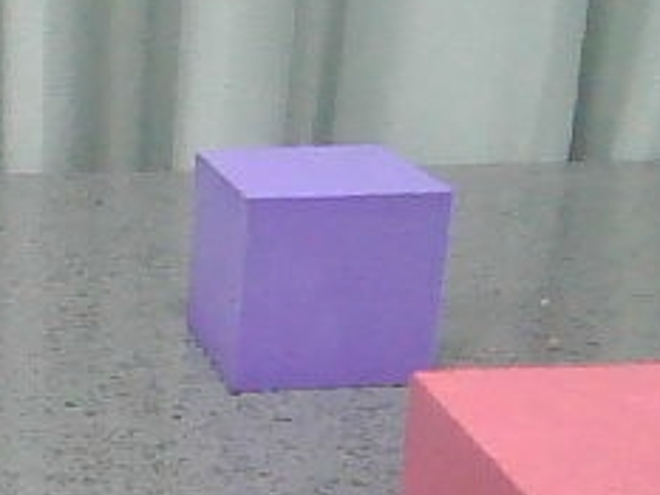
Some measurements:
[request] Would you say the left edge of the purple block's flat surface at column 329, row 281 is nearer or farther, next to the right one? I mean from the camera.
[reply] nearer
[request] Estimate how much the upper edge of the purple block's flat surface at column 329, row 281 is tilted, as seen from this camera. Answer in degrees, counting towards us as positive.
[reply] 20
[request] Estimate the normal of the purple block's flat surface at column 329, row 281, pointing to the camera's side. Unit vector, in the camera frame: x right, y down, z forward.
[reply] x=0.31, y=0.30, z=-0.90
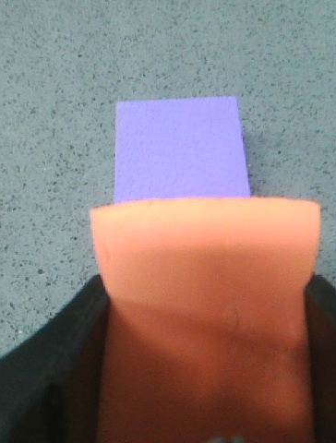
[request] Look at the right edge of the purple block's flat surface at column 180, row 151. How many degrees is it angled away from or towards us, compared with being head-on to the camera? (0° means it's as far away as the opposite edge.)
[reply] towards by 4°
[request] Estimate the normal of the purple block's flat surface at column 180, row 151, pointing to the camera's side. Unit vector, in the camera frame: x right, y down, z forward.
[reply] x=-0.09, y=-0.47, z=-0.88
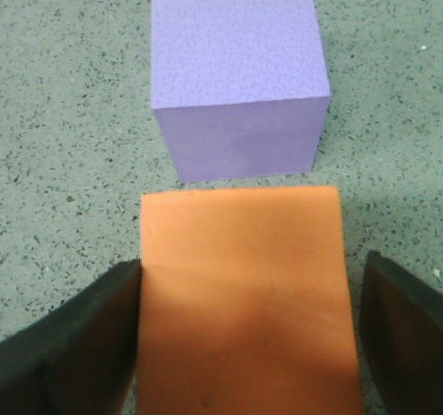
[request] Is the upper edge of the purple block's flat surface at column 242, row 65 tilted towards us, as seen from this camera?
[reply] no
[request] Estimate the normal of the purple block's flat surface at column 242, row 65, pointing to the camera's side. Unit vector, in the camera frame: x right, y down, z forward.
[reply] x=-0.09, y=-0.37, z=-0.92
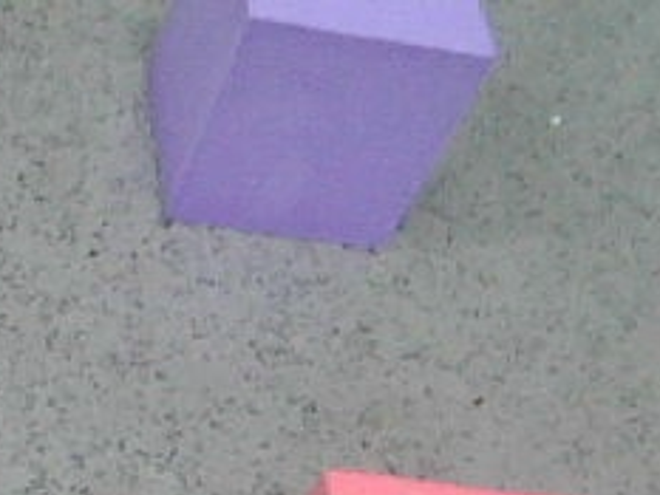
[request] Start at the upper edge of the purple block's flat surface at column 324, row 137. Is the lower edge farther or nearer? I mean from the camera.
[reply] farther
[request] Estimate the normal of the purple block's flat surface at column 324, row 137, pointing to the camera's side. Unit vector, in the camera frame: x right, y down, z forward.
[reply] x=0.16, y=0.69, z=-0.70
